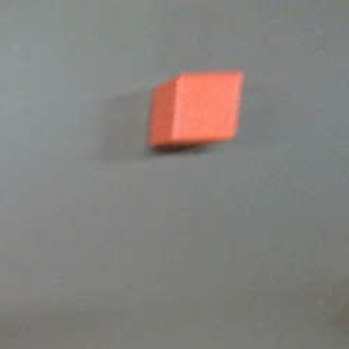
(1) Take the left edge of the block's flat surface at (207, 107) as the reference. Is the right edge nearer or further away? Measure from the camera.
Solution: further away
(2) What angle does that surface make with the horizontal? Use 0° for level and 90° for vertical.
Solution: 3°
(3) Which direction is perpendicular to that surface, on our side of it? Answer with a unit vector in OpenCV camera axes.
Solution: [0.36, -0.05, -0.93]
